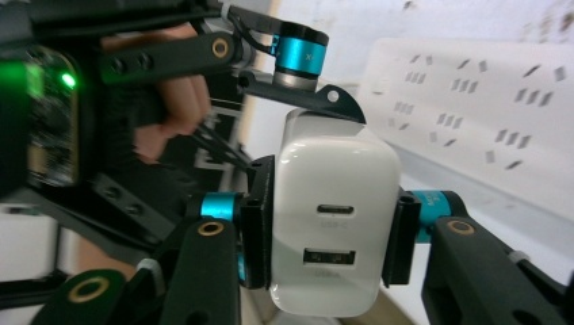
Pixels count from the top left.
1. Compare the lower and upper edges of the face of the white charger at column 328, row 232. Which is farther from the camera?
Lower
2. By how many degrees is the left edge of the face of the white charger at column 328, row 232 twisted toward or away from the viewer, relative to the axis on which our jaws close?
0°
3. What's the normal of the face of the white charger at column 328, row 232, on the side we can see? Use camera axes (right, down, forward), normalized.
x=0.00, y=0.26, z=-0.97
